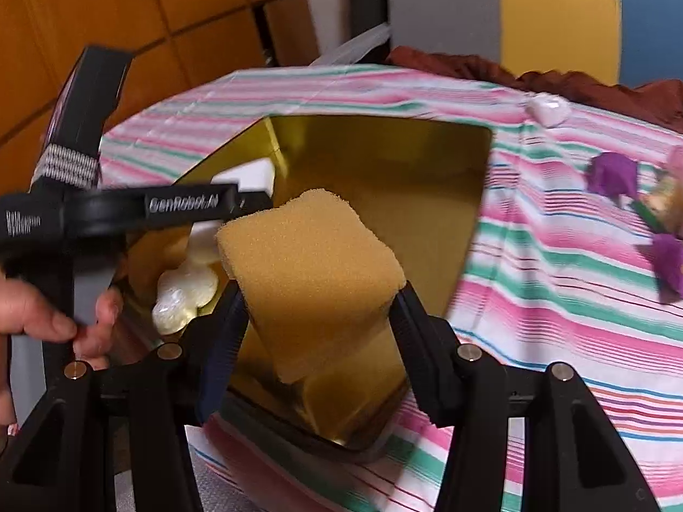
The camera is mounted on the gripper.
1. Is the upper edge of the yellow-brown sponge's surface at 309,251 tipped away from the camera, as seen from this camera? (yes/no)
Yes
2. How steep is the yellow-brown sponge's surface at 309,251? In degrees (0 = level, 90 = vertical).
12 degrees
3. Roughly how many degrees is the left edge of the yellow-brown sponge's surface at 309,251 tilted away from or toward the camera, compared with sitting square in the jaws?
2 degrees away from the camera
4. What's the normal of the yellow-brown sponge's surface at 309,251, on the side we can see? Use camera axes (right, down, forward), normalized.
(0.02, -0.61, -0.79)
